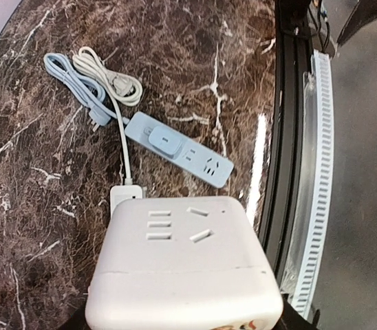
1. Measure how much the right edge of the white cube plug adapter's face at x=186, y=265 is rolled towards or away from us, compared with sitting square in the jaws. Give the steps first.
Normal (right, down, forward): [0.00, -0.91, -0.42]
Line between the fingertips: [1.00, -0.02, 0.02]
Result: Away from us by 1°
